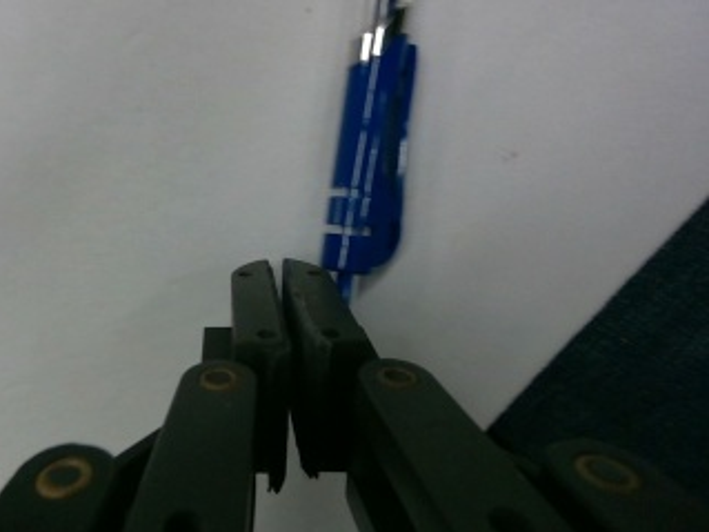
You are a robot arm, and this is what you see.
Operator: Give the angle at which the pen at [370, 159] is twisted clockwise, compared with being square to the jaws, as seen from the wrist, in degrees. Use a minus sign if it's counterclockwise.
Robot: 7
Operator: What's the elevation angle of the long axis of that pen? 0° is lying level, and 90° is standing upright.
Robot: 1°
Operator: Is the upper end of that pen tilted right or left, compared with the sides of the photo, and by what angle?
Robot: 8° right
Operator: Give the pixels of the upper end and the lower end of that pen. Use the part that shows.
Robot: [391, 1] and [351, 298]
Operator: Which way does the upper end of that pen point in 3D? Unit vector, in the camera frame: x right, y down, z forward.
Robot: x=0.13, y=-0.99, z=-0.04
